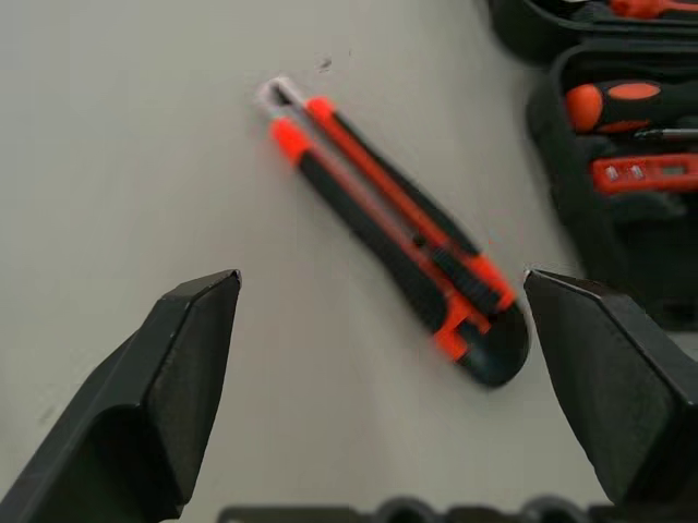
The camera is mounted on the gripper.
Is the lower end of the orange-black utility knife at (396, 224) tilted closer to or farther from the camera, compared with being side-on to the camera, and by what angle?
closer by 11°

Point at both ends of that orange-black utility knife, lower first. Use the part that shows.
(525, 367) and (266, 83)

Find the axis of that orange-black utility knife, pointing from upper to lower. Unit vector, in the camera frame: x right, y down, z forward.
(0.65, 0.75, -0.17)

